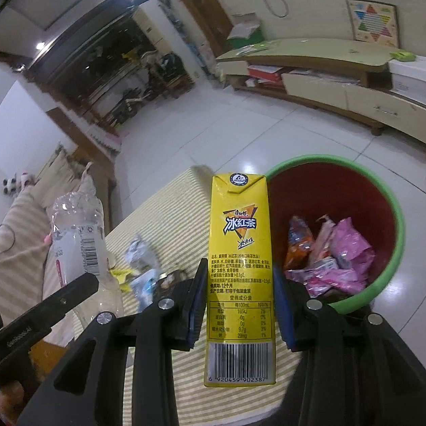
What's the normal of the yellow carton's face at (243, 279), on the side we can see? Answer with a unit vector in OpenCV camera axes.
[-0.01, -0.48, -0.88]
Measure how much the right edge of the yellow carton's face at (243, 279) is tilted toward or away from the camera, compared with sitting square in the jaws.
5 deg away from the camera.
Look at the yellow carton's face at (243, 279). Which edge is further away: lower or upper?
The upper edge.
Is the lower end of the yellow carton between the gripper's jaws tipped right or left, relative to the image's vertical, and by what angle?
0 deg.
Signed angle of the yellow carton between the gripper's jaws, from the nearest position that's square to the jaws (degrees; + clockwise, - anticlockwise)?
0
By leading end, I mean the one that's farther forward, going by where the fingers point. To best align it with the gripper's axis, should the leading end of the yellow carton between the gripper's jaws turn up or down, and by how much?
Turn it 47 deg down.
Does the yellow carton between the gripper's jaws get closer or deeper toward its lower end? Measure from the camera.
Closer.
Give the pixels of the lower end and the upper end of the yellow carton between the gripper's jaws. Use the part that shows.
(240, 387) and (240, 173)
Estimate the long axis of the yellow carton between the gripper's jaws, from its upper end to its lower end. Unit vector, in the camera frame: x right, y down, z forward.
[-0.06, 0.87, -0.48]
